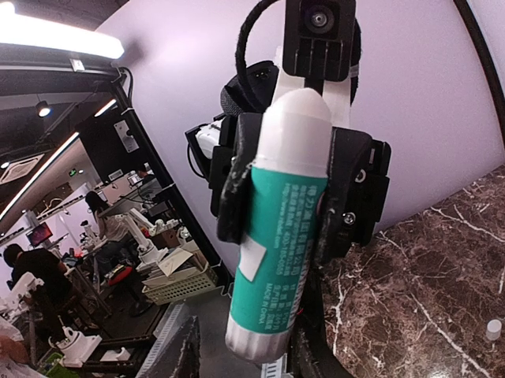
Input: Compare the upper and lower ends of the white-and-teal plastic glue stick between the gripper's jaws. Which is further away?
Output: lower
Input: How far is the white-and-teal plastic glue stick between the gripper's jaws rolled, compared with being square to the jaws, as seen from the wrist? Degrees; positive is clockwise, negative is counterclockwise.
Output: 8
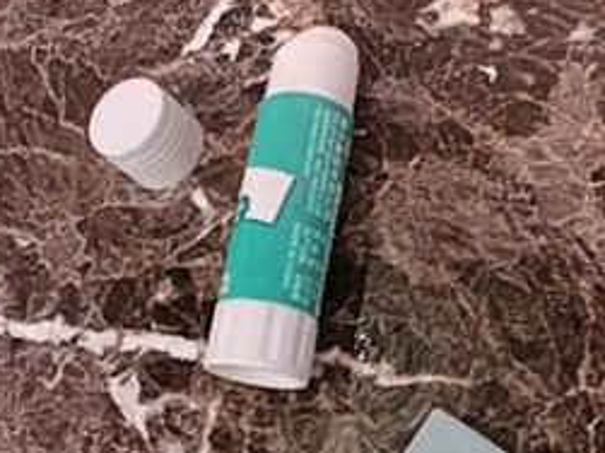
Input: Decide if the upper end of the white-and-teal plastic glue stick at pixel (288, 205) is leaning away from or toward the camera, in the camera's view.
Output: away
